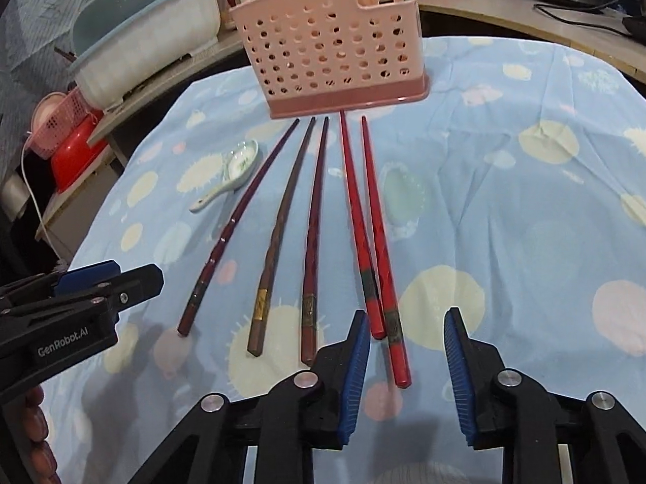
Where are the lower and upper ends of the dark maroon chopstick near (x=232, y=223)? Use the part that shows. (x=181, y=336) and (x=298, y=118)
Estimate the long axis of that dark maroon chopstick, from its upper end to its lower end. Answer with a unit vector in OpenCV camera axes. [-0.29, 0.80, -0.53]
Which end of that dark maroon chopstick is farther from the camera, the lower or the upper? Upper.
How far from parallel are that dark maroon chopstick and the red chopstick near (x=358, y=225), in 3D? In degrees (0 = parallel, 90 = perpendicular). 21°.
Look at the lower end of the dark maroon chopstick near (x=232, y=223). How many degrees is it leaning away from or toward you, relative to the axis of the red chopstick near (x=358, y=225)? Away by 14°.
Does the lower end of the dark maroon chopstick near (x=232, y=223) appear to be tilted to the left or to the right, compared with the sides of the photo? Left.
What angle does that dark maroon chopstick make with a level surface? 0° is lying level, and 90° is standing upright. 1°.
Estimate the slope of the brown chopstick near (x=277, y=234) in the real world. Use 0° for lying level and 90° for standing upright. 1°.
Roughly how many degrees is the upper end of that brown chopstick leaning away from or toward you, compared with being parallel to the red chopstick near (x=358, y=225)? Toward by 4°.
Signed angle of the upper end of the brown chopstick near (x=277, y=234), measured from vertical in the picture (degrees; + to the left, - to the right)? -14
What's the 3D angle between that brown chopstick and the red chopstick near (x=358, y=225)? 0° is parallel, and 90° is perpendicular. 10°.
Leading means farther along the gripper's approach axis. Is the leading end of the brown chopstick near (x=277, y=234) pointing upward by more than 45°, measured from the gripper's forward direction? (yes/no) No.
